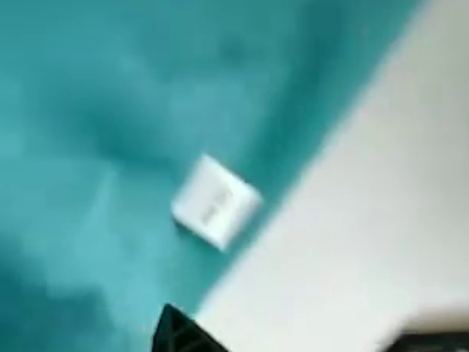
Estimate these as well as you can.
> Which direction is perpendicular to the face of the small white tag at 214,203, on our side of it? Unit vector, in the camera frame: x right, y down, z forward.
x=0.39, y=0.43, z=-0.82
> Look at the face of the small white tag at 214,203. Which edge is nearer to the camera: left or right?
left
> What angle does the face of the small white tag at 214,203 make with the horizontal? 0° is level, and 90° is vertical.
1°
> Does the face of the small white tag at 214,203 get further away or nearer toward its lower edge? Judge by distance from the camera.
further away
